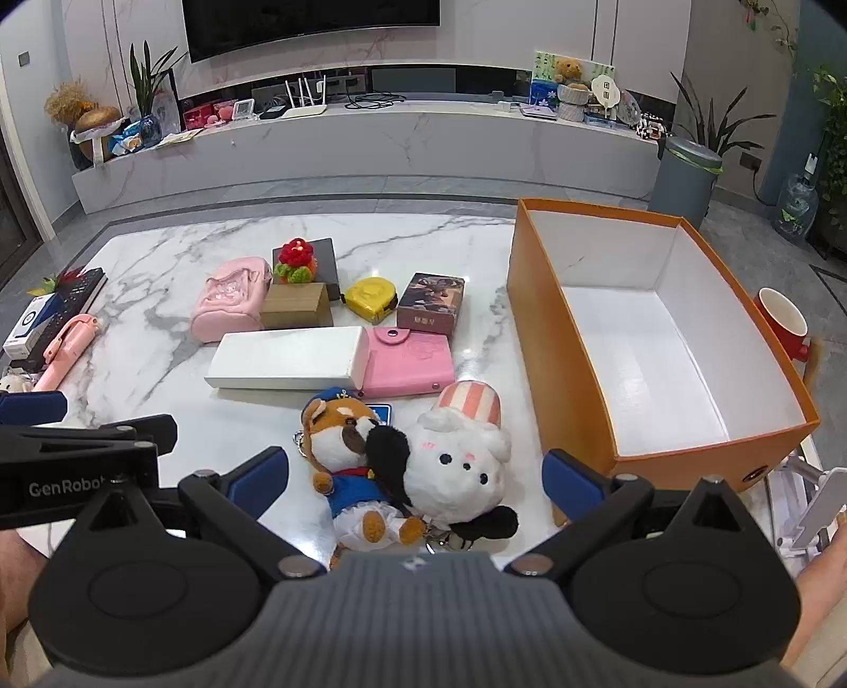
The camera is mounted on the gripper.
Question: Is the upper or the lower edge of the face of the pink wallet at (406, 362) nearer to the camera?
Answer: lower

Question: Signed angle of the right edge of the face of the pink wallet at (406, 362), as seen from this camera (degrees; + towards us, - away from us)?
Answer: 4

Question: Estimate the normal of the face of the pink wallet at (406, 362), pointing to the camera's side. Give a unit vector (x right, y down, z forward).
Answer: [-0.02, -0.68, -0.74]

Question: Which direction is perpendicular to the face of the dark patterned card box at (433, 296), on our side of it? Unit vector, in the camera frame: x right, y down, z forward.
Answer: [0.05, -0.83, -0.55]

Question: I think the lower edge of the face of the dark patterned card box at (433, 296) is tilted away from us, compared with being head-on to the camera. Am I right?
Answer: no

